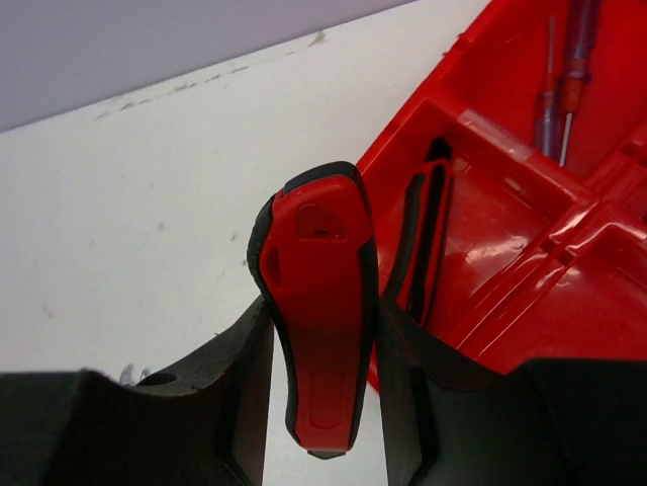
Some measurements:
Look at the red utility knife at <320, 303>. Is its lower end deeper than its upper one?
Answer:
yes
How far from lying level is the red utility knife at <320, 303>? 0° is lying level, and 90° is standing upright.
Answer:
43 degrees
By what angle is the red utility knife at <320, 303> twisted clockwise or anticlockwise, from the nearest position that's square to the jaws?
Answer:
1 degree anticlockwise
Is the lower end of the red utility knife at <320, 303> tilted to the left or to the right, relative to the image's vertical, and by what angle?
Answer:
3 degrees right
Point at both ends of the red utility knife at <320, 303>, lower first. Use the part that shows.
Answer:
<328, 458> and <313, 163>
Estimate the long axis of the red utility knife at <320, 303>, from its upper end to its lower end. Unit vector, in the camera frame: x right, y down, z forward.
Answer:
x=0.03, y=0.80, z=0.60
